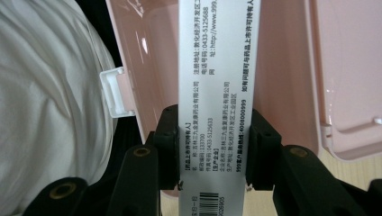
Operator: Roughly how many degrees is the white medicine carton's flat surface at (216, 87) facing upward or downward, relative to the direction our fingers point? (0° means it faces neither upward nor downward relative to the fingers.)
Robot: Up by 6°
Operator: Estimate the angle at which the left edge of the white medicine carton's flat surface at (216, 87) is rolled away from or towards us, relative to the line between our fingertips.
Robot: Away by 2°
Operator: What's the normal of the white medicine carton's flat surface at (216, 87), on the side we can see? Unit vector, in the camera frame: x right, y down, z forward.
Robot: [-0.02, 0.21, -0.98]
